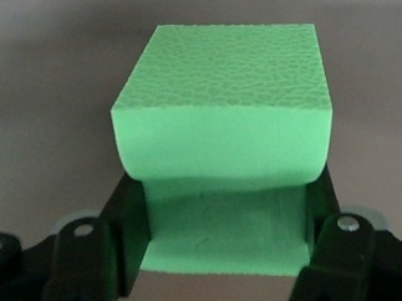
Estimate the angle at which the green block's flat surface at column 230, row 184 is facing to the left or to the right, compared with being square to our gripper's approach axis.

Left by 5 degrees

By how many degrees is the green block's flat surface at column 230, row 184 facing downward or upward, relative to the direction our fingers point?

Down by 11 degrees

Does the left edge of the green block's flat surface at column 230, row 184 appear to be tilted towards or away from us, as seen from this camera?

Away

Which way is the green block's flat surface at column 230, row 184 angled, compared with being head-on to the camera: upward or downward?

Down

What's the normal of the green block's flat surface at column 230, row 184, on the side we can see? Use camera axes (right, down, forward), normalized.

x=-0.18, y=0.57, z=-0.80

